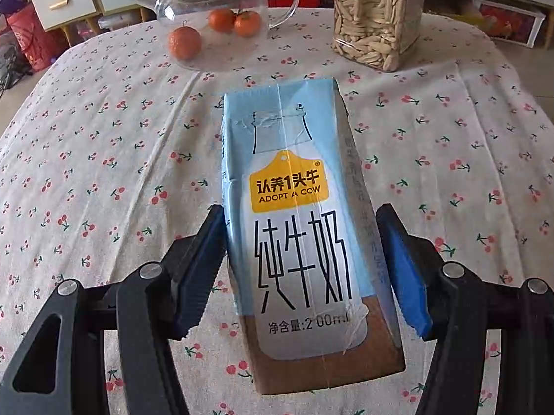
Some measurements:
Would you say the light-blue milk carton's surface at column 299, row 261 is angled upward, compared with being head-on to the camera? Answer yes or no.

yes

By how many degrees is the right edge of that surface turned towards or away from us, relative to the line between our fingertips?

towards by 4°

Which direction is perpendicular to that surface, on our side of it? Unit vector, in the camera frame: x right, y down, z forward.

(-0.14, -0.34, -0.93)

